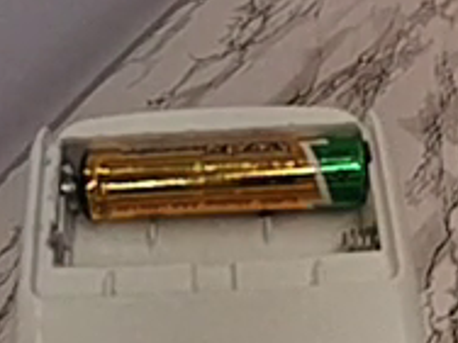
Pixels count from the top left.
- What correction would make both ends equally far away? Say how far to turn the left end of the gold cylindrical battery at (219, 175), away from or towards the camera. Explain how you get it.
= Ends: left (69, 184); right (369, 166)
Axis, right to left (right, down, forward): [-1.00, 0.06, 0.00]
Result: turn it towards the camera by 1°
